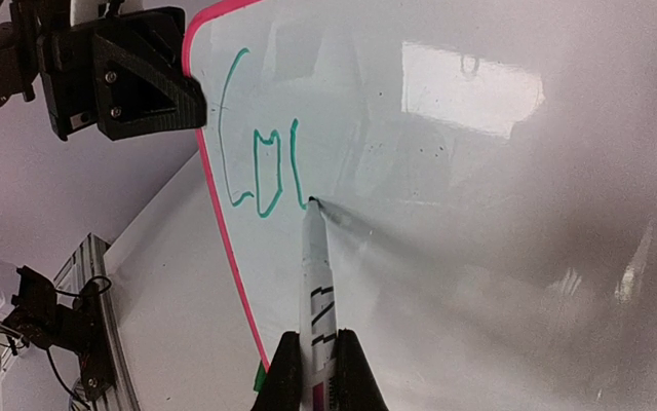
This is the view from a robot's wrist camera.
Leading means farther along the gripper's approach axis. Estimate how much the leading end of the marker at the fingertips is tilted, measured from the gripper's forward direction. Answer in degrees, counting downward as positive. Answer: -6
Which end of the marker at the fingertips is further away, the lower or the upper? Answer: Upper.
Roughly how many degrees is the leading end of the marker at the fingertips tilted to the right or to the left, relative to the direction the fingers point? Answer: Left by 3°.
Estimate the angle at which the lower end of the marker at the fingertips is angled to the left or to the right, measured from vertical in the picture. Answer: Right by 3°.
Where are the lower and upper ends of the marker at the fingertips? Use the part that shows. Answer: (322, 410) and (312, 197)
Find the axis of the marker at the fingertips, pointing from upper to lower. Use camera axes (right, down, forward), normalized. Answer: x=0.06, y=0.63, z=-0.77
